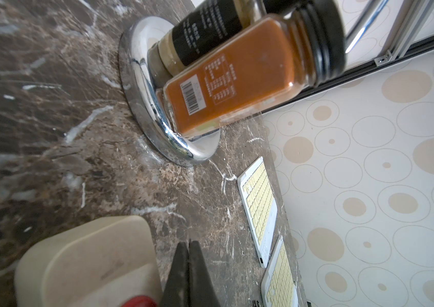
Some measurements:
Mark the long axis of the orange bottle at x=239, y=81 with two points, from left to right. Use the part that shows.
x=169, y=116 and x=343, y=29

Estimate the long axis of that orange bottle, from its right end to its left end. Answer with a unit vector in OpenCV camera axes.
[-0.90, 0.26, 0.35]

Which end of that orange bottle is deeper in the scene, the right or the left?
the left end

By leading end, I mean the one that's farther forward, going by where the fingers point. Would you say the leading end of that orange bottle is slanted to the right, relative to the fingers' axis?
no

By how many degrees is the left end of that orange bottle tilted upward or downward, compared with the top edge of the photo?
downward by 27°

